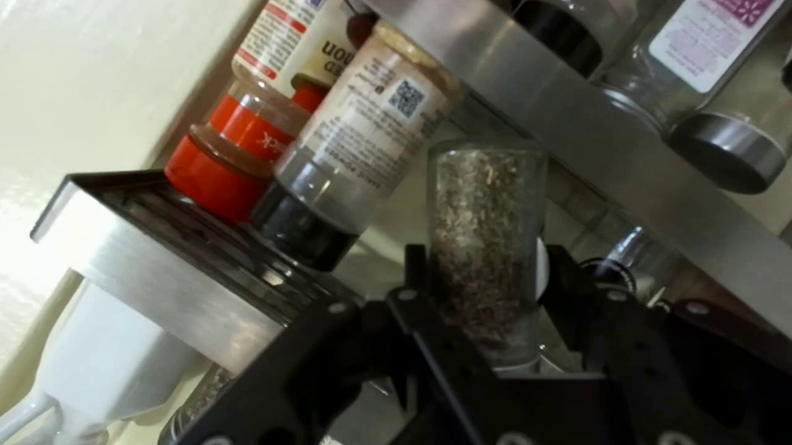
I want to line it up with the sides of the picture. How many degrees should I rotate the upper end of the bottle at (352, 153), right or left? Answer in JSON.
{"turn": "left", "degrees": 33}

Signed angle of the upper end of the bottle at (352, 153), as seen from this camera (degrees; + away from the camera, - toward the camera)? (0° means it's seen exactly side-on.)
-5

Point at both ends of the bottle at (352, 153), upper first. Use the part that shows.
(421, 48) and (285, 254)

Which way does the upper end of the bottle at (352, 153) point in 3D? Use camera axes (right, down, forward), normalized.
(0.56, -0.81, -0.15)

